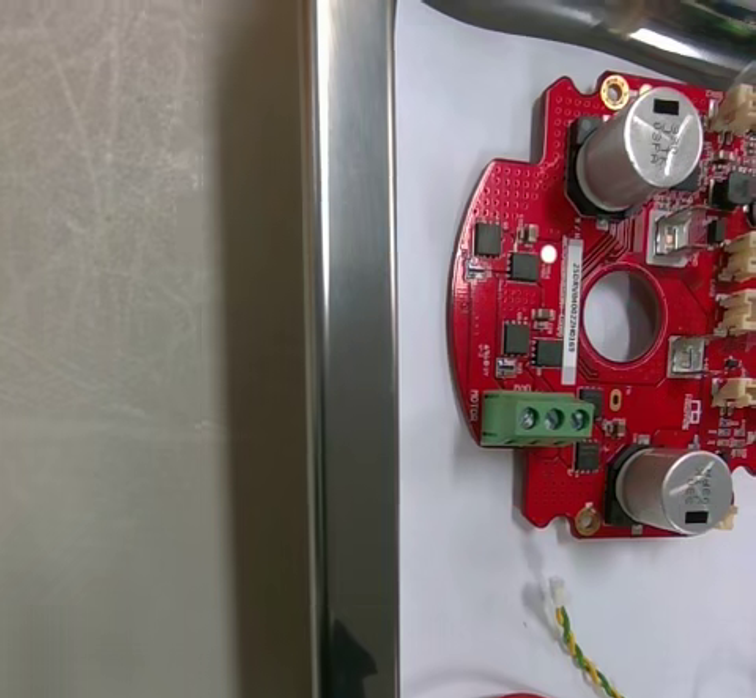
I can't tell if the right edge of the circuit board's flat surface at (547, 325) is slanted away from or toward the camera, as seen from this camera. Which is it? away
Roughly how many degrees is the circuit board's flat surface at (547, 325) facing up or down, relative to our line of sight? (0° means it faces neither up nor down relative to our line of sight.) up by 8 degrees
